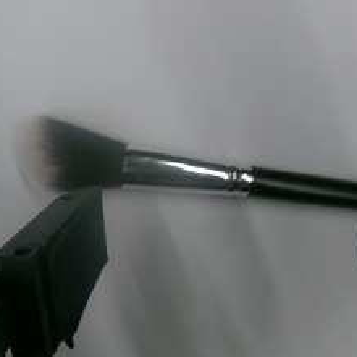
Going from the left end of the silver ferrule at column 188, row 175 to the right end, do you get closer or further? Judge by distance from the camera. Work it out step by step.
Ends: right column 252, row 184; left column 123, row 166
Axis, left to right (right, down, forward): (0.98, 0.13, 0.15)
Result: further

